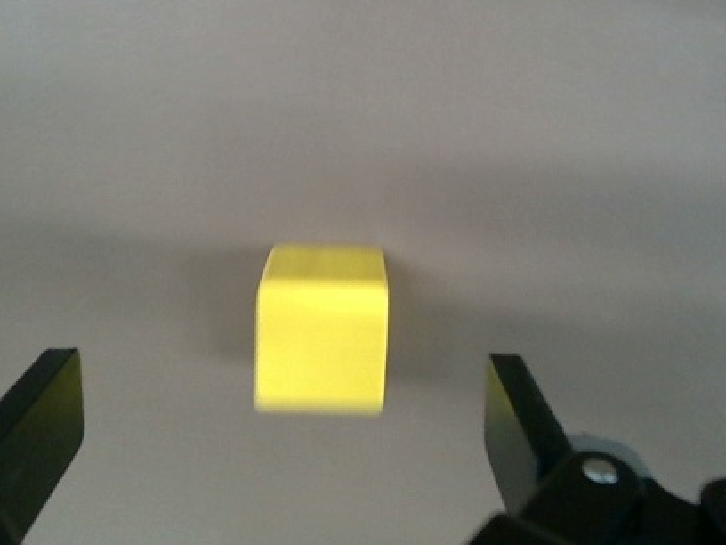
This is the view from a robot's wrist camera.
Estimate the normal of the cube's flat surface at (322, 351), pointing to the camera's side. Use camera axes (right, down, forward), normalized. (0.02, 0.31, -0.95)
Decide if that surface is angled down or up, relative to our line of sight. Down.
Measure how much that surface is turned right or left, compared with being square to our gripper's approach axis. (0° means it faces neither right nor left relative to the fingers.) Left by 2 degrees.
